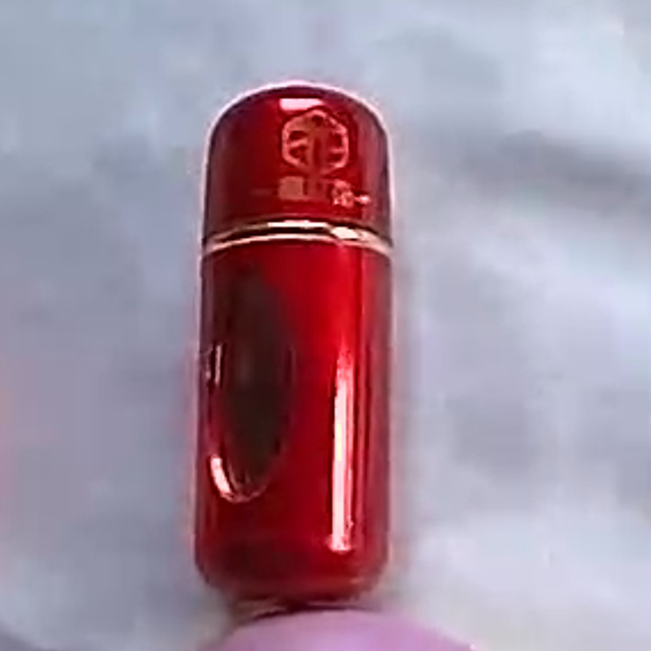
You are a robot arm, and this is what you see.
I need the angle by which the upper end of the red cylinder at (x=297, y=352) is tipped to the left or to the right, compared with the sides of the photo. Right by 1°.
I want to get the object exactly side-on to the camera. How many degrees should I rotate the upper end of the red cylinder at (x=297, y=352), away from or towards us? Turn it towards us by 14°.
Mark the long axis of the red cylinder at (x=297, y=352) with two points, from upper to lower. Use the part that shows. (x=298, y=85) and (x=293, y=615)
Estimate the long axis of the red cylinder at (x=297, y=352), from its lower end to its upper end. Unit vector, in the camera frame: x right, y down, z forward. (0.00, -0.97, 0.25)
